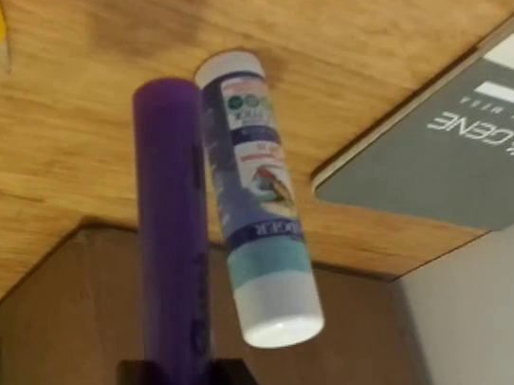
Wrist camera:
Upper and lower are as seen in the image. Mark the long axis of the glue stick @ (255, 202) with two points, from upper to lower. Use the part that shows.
(227, 51) and (282, 346)
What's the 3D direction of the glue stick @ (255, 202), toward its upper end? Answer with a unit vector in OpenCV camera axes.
(-0.18, -0.88, 0.43)
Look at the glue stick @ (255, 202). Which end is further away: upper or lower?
upper
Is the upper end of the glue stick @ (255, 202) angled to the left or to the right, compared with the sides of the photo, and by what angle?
11 degrees left
